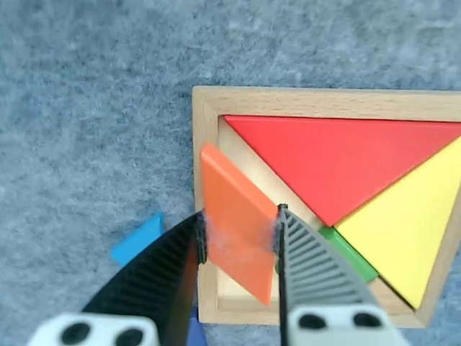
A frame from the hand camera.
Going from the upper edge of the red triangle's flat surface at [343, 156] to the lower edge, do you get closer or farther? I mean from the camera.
farther
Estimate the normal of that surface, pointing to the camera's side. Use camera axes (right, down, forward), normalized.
(-0.04, 0.39, -0.92)
